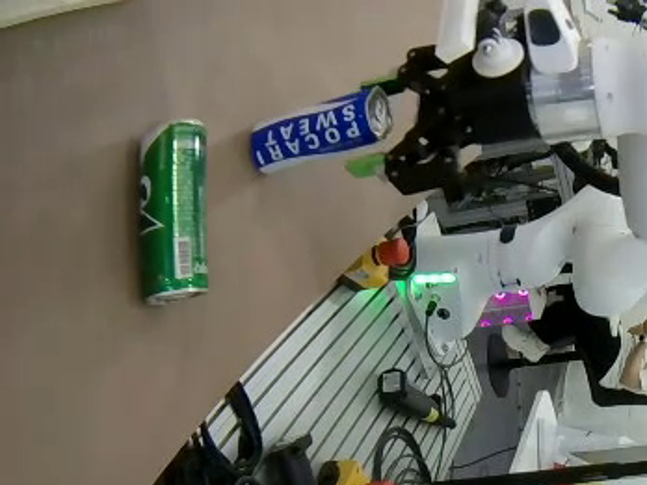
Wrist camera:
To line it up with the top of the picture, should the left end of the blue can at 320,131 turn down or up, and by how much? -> turn it up by 17°
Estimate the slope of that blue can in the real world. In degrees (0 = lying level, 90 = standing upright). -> 88°
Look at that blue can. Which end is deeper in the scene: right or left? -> the left end
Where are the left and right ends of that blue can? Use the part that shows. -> 251,153 and 390,111
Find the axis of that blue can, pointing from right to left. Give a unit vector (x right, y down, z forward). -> [-0.82, 0.16, 0.55]
